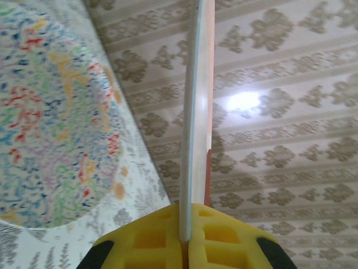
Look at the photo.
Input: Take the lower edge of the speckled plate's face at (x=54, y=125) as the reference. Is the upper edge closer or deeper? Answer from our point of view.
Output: Deeper
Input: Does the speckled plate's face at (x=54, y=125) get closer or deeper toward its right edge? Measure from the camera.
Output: Deeper
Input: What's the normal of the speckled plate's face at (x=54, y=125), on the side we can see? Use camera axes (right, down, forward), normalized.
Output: x=0.94, y=-0.16, z=-0.30
